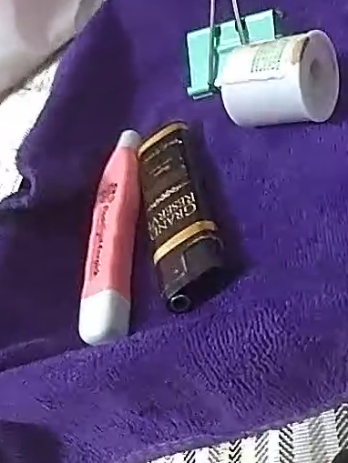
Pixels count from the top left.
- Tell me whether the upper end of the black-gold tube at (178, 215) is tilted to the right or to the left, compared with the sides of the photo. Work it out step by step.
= Ends: upper (160, 125); lower (203, 304)
Result: to the left
